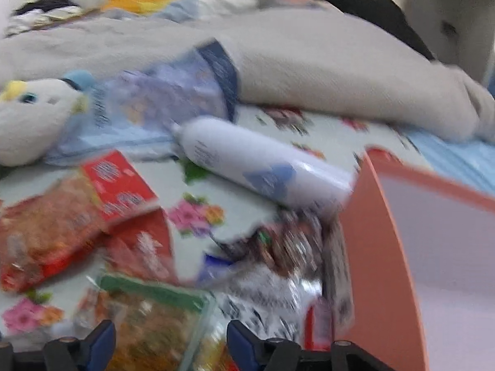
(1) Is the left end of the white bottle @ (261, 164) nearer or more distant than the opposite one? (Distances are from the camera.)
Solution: More distant.
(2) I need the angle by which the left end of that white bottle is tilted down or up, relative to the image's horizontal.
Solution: 23° up.
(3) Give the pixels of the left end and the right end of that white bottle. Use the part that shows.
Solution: (173, 130) and (346, 204)
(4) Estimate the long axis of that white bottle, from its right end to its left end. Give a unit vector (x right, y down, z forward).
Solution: x=-0.87, y=-0.39, z=0.31
